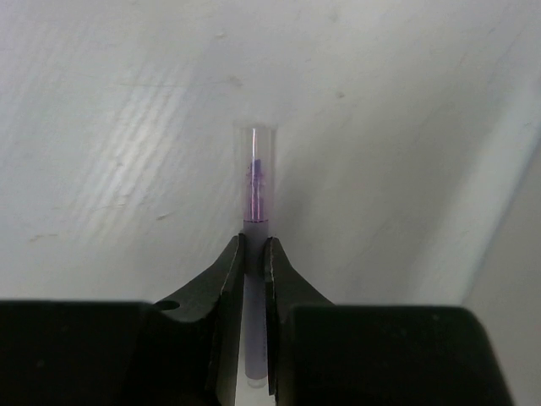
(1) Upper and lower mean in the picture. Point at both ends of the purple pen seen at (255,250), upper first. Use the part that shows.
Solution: (258,125) and (253,386)
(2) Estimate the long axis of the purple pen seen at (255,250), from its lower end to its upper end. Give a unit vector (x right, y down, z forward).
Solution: [0.03, -0.99, -0.15]
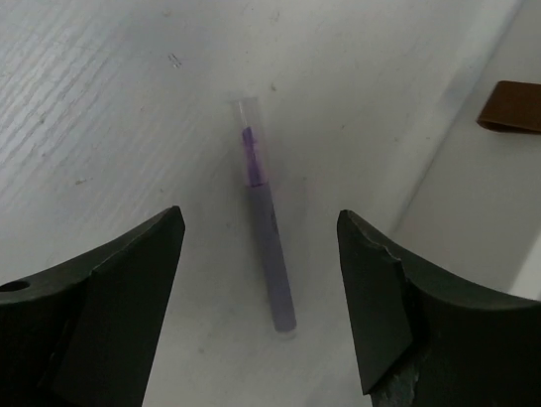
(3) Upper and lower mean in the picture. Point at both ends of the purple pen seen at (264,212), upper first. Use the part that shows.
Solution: (244,98) and (285,332)
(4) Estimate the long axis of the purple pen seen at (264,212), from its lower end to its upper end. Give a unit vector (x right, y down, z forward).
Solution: [-0.17, -0.97, -0.20]
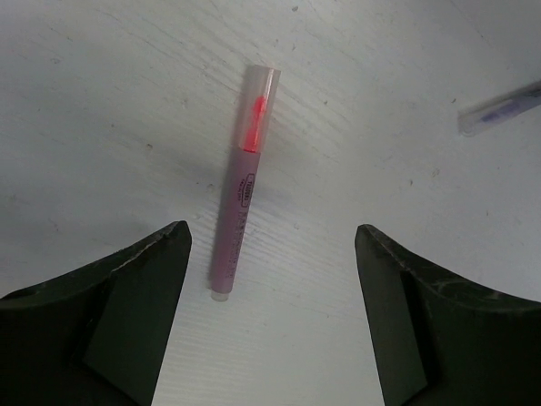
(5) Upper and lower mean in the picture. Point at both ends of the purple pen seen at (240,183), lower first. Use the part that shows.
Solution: (216,300) and (265,67)
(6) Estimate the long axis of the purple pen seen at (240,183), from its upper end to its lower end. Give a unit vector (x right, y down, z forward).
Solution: [-0.22, 0.93, 0.28]
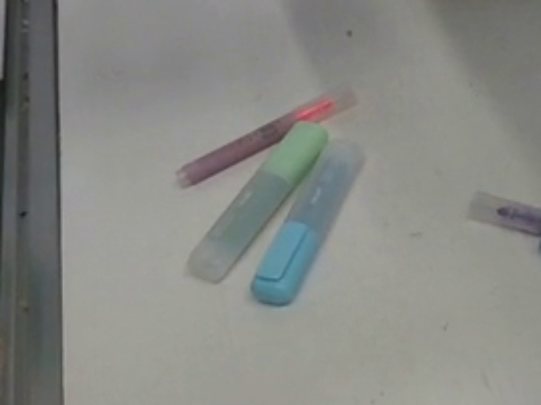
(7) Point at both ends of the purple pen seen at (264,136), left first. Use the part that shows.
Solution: (178,180) and (352,90)
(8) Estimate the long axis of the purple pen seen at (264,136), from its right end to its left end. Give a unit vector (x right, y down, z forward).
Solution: [-0.87, 0.43, -0.22]
